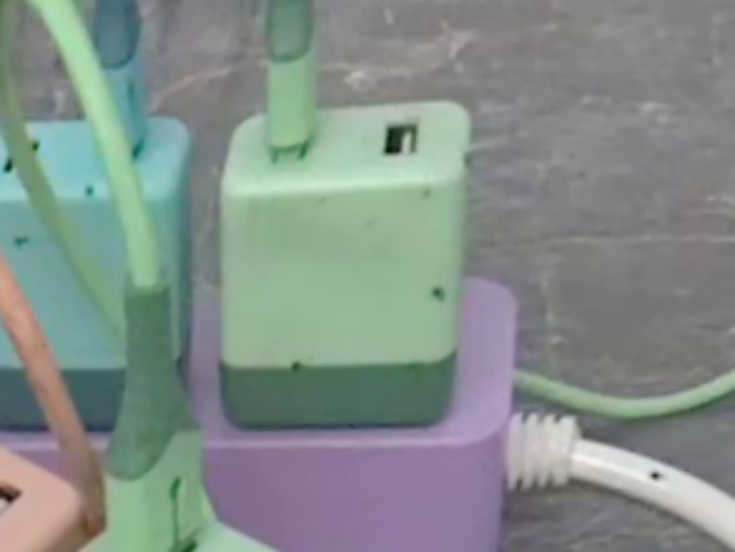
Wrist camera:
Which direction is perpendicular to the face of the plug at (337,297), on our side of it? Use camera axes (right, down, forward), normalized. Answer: [-0.05, 0.47, -0.88]
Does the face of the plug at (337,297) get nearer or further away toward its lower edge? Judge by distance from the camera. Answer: Further away.
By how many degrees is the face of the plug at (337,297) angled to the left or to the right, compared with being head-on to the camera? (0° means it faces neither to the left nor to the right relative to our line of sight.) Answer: 4° to the left.
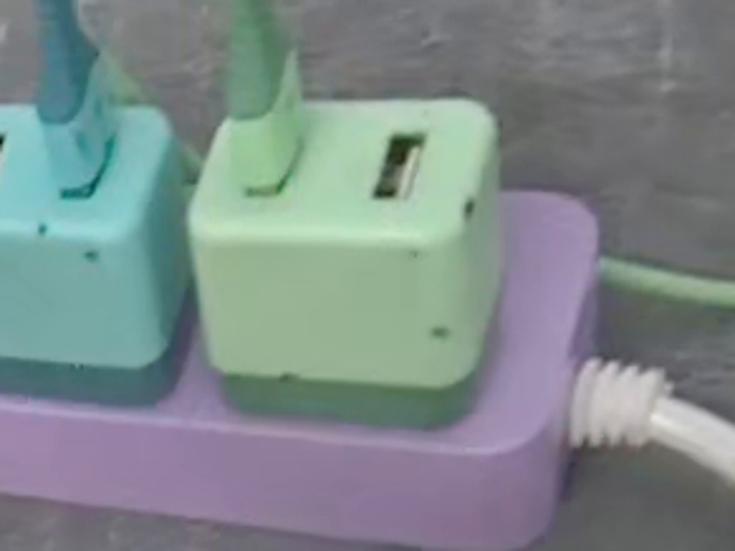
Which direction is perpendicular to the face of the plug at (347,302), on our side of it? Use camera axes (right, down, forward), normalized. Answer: [-0.21, 0.73, -0.65]
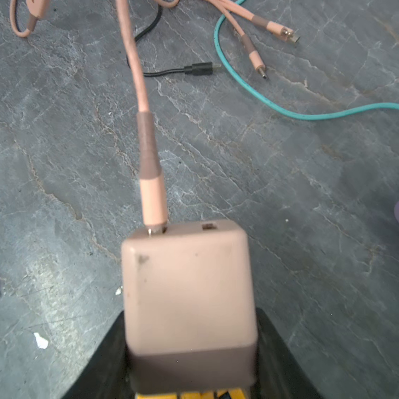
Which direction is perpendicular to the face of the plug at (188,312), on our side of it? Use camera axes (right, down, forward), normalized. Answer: [0.07, 0.02, -1.00]
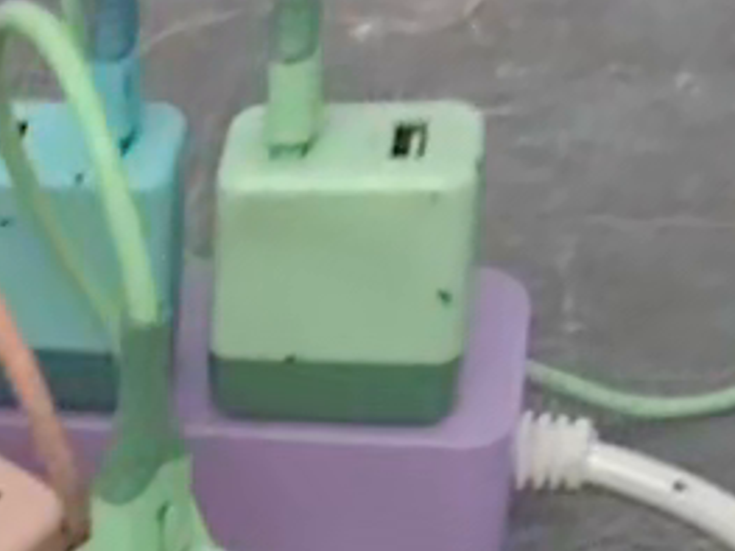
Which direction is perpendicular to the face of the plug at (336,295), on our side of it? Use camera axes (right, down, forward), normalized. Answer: [-0.07, 0.51, -0.86]
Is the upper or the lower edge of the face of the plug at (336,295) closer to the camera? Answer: The upper edge.
